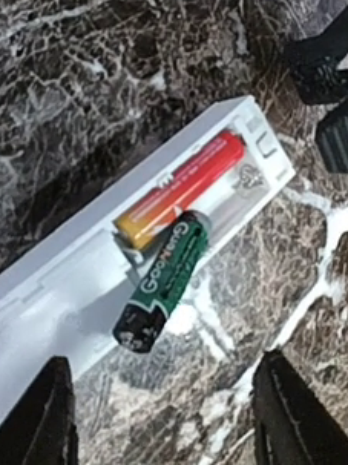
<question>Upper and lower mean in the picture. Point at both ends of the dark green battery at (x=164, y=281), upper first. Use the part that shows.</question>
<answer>(x=201, y=213) and (x=126, y=348)</answer>
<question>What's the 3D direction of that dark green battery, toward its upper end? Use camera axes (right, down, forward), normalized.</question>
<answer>[0.40, -0.71, 0.58]</answer>
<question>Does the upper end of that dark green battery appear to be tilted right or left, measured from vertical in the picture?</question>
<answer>Right</answer>
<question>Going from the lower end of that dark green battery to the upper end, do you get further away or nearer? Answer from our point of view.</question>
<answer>Further away</answer>
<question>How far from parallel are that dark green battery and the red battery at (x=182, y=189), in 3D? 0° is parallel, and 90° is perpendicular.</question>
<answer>23°</answer>
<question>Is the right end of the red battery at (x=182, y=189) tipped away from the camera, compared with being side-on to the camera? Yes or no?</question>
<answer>Yes</answer>
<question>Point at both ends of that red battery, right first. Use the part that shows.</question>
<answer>(x=239, y=138) and (x=125, y=238)</answer>
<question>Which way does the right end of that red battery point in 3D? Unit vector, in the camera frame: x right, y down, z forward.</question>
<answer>[0.70, -0.63, 0.33]</answer>
